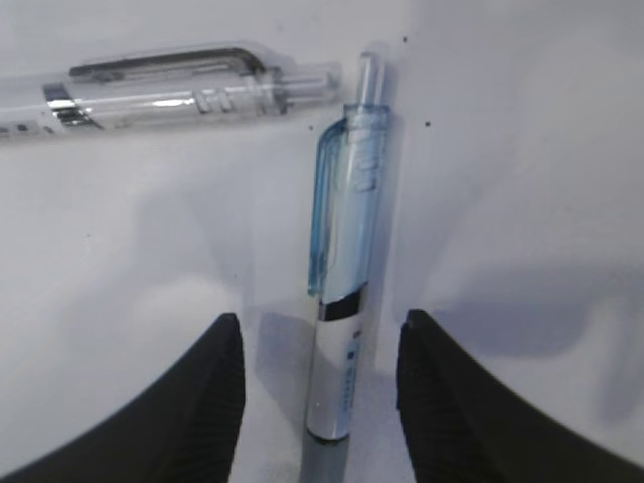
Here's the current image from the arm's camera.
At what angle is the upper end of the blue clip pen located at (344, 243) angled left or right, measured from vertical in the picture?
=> Right by 6 degrees
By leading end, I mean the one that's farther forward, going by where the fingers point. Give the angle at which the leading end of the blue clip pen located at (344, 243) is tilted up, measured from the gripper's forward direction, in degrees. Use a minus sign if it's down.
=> 75
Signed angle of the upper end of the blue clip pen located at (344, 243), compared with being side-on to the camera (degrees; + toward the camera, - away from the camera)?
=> 14
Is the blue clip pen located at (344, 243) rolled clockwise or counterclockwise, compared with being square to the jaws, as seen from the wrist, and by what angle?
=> Clockwise by 6 degrees
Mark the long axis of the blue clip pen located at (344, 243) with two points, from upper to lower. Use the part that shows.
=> (365, 53) and (323, 439)
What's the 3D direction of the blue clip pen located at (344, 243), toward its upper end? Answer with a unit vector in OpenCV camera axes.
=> x=0.10, y=-0.97, z=-0.21
